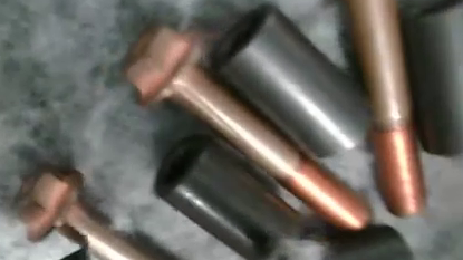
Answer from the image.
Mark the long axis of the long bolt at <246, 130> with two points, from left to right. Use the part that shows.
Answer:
<137, 41> and <364, 226>
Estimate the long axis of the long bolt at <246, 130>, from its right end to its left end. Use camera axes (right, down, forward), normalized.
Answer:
x=-0.68, y=-0.57, z=-0.46
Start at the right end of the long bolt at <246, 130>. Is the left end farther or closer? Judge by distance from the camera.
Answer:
Closer.
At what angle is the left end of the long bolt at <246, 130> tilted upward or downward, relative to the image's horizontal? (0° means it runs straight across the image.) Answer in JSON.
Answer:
{"direction": "up", "degrees": 39}
